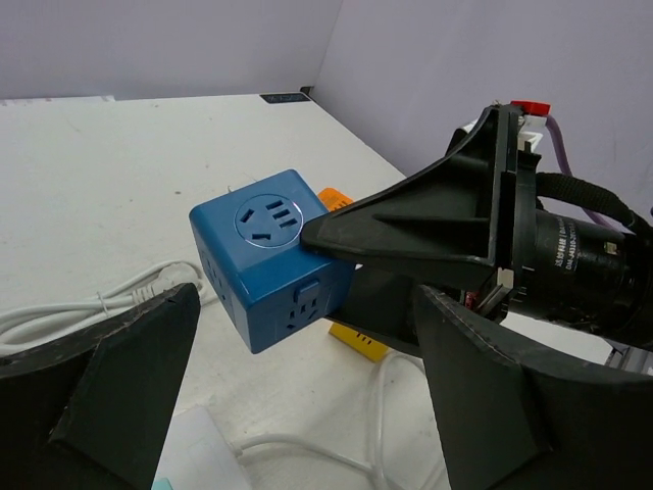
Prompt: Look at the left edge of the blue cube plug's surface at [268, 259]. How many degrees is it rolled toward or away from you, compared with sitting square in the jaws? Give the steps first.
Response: Normal (right, down, forward): [0.10, -0.56, -0.82]
Line between the fingertips: [1.00, 0.00, 0.01]
Result: 5 deg toward me.

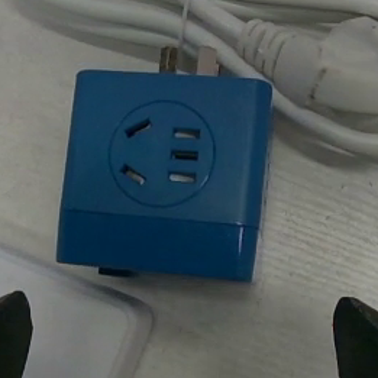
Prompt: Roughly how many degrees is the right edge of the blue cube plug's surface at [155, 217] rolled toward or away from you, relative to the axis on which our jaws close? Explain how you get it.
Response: Normal (right, down, forward): [-0.14, -0.16, -0.98]
Line between the fingertips: [1.00, 0.01, -0.03]
Result: 6 deg toward me.

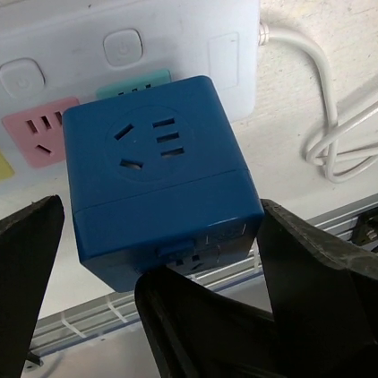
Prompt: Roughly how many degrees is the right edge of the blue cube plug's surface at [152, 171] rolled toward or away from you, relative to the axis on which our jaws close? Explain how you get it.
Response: Normal (right, down, forward): [-0.03, -0.45, -0.89]
Line between the fingertips: [1.00, 0.00, 0.04]
Result: 4 deg toward me.

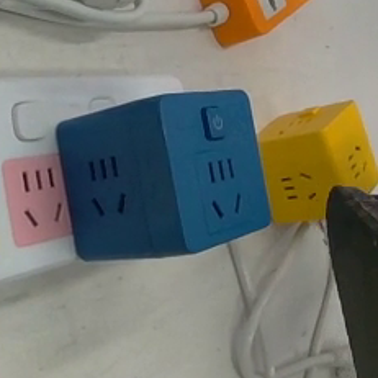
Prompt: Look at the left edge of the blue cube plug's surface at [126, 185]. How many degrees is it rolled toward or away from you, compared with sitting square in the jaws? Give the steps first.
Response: Normal (right, down, forward): [-0.61, 0.15, -0.78]
Line between the fingertips: [1.00, 0.00, 0.02]
Result: 38 deg away from me.

